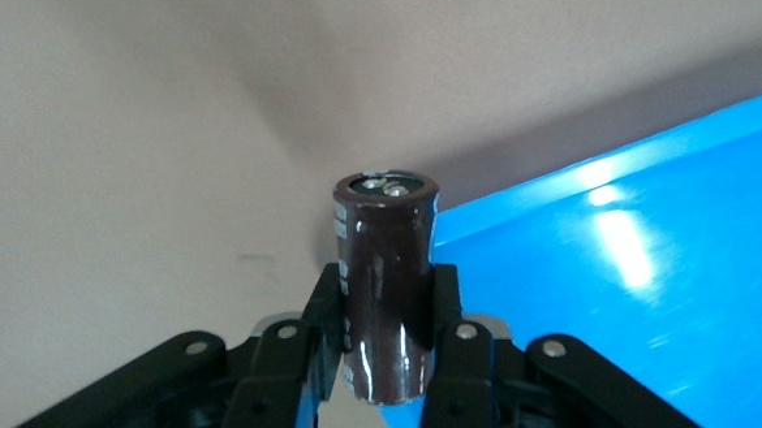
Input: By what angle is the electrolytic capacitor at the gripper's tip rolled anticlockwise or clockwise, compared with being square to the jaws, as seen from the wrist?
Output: anticlockwise by 1°
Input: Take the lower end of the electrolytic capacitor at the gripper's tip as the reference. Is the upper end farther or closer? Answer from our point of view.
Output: closer
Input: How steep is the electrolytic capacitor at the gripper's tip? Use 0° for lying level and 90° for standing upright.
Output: 8°
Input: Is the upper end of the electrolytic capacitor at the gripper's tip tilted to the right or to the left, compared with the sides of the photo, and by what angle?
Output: left by 2°
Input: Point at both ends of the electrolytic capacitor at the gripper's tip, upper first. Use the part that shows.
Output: (381, 171) and (391, 404)
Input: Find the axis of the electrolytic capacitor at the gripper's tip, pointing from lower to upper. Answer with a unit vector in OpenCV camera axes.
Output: x=-0.05, y=-0.95, z=-0.31
